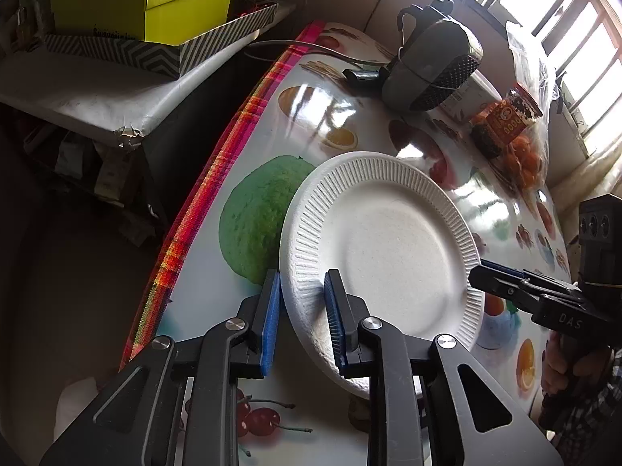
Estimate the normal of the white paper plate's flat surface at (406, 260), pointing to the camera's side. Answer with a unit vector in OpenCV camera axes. (0.35, -0.34, -0.87)
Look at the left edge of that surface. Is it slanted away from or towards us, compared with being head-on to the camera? towards
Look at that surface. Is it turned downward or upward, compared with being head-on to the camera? up
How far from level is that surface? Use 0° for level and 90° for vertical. 2 degrees
